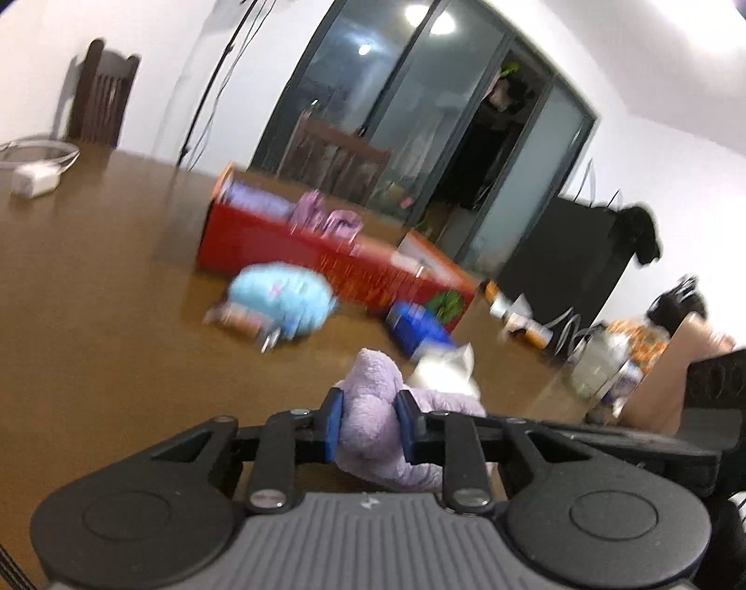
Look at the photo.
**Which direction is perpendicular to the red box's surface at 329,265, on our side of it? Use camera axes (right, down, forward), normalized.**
[0.31, 0.50, -0.81]

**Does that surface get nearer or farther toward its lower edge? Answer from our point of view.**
farther

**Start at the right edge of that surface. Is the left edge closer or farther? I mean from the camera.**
closer

